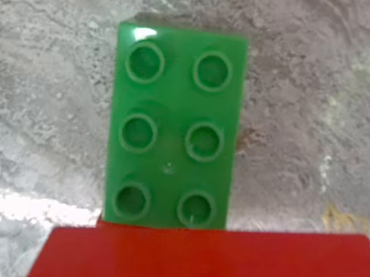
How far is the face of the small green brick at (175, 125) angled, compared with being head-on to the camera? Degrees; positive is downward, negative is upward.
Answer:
14
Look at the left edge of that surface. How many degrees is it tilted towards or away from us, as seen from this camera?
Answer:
Away by 3 deg
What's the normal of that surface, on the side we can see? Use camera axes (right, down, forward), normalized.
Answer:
(-0.04, 0.27, -0.96)
